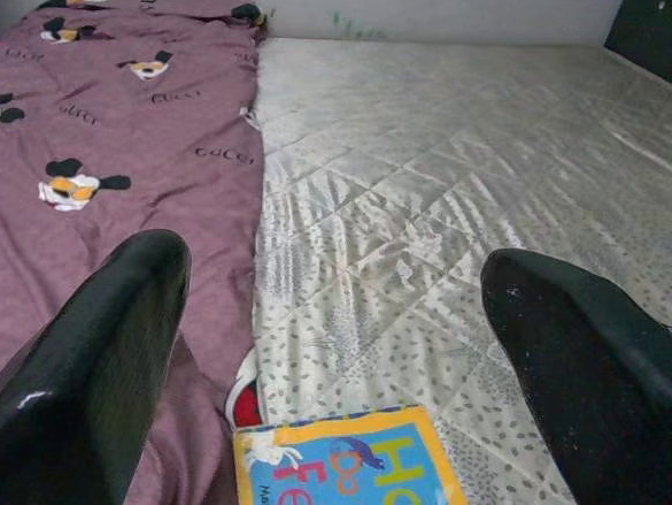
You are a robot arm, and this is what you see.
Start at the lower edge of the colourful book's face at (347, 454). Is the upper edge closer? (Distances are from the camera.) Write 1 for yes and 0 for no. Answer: 0
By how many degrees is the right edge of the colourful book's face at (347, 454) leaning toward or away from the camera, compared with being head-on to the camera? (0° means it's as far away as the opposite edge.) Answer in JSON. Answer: {"direction": "away", "degrees": 10}
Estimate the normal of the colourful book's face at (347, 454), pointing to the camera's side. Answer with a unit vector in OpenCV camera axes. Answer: [0.13, -0.76, -0.64]
